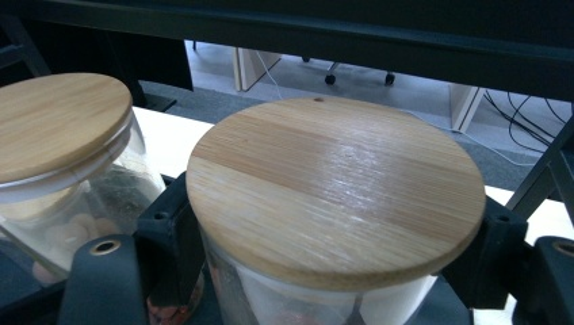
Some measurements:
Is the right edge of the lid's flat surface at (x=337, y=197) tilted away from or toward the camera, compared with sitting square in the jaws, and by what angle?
0°
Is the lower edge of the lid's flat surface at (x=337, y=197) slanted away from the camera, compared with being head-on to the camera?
no
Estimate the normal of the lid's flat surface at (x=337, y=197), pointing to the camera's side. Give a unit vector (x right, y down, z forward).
(0.01, -0.77, -0.64)
